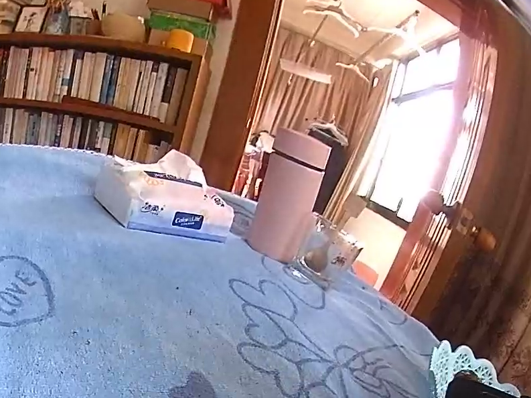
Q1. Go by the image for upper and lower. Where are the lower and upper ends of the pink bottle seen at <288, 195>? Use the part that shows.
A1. <270, 257> and <304, 134>

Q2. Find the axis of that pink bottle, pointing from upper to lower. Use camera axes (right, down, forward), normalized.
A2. [-0.30, 0.94, 0.15]

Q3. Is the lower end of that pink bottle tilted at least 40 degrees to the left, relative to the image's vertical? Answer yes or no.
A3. No.

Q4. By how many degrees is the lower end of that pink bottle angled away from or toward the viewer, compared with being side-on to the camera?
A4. Away by 7 degrees.

